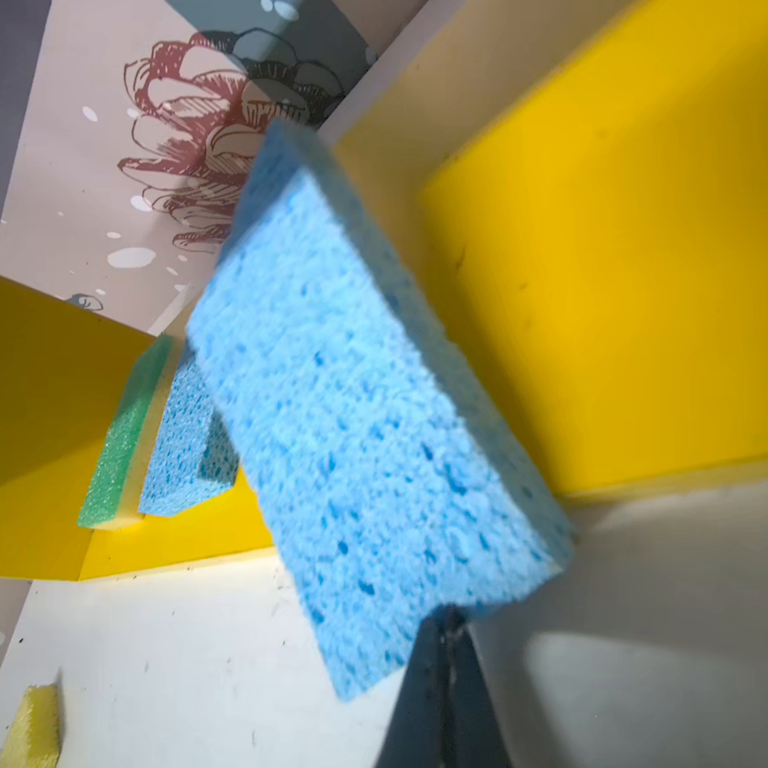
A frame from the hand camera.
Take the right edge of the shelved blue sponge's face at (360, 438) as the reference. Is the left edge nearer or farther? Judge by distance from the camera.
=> Farther.
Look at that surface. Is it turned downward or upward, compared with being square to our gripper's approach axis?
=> Upward.
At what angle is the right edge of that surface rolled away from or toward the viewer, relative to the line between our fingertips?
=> Toward the viewer by 35°.
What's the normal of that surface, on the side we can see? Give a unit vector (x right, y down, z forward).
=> [-0.67, -0.04, -0.74]
